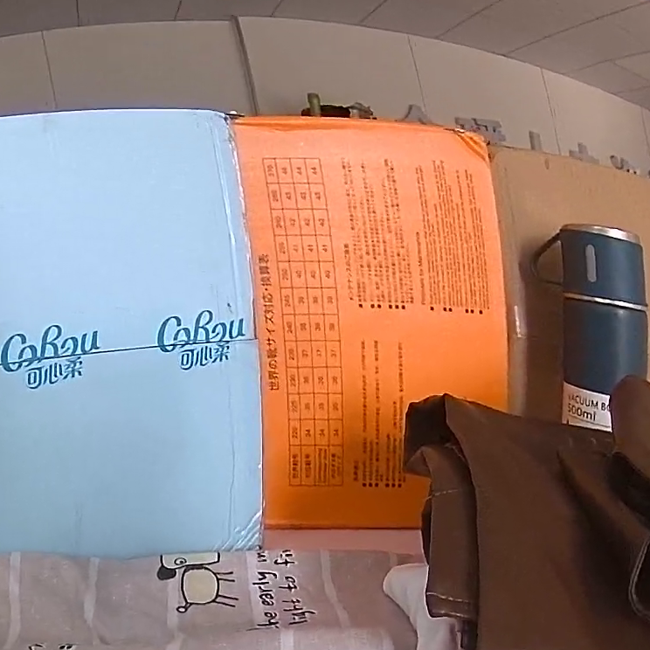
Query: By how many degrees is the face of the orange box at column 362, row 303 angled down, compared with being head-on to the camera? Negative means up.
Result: 1
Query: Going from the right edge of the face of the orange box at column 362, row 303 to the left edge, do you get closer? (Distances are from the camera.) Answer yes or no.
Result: Yes.
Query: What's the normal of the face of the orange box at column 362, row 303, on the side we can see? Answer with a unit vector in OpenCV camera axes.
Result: [0.19, 0.04, -0.98]
